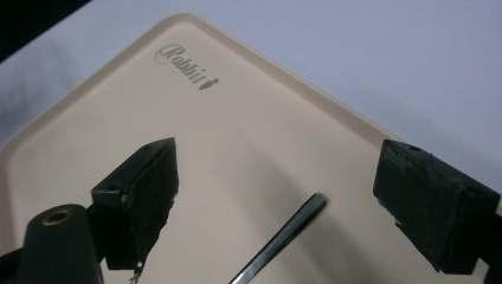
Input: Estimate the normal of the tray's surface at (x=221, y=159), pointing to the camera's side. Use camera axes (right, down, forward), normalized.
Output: x=-0.29, y=-0.48, z=-0.83
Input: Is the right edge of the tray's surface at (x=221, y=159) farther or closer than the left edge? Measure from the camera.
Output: Closer
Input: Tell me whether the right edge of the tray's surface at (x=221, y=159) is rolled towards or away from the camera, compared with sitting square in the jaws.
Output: Towards the camera
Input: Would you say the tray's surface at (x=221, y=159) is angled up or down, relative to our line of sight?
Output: Up
